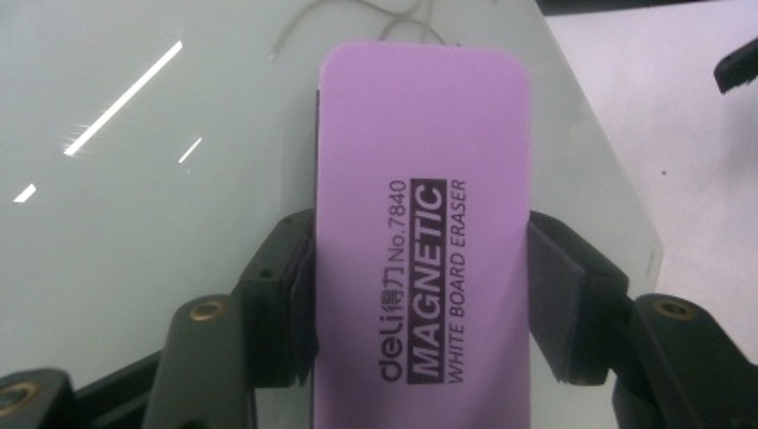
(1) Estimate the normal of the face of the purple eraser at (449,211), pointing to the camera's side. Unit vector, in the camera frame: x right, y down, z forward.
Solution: (0.08, -0.10, -0.99)
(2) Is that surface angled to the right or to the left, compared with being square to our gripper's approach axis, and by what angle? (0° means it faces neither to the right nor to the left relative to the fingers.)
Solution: To the right by 5 degrees
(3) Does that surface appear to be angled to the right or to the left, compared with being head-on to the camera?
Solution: To the right
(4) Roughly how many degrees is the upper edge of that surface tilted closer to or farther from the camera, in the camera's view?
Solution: Farther from the camera by 6 degrees
